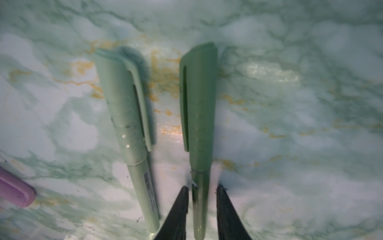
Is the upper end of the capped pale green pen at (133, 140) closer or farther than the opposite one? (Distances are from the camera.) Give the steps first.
Ends: upper (113, 51); lower (154, 233)
Axis, lower to upper (right, down, forward): [0.01, -0.87, -0.49]
Result: closer

